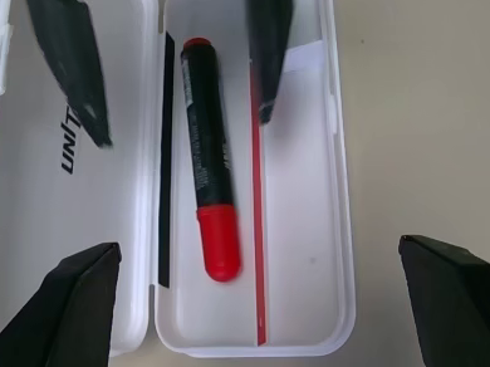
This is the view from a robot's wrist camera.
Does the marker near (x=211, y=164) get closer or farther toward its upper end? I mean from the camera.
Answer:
farther
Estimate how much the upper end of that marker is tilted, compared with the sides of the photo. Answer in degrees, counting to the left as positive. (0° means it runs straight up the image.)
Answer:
7
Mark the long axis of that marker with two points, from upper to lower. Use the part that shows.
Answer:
(x=196, y=38) and (x=225, y=282)
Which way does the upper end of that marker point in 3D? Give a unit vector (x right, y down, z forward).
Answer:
[-0.13, -0.93, 0.34]
